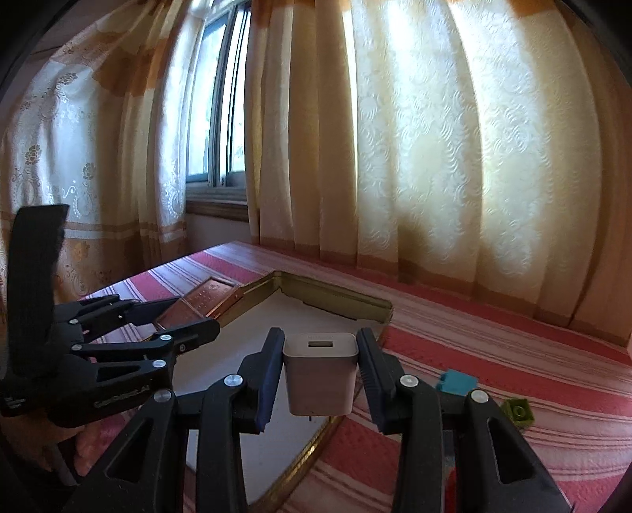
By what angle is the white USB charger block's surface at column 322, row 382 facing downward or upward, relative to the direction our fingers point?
5° down.
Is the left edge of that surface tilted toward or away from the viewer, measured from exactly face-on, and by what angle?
0°.
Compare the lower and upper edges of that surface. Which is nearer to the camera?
Upper.
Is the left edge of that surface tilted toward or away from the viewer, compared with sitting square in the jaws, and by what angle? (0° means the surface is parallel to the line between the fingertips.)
1° away.
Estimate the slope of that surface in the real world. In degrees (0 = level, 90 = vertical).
86°.
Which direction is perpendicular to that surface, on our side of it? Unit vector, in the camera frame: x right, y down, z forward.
[-0.03, 0.28, -0.96]
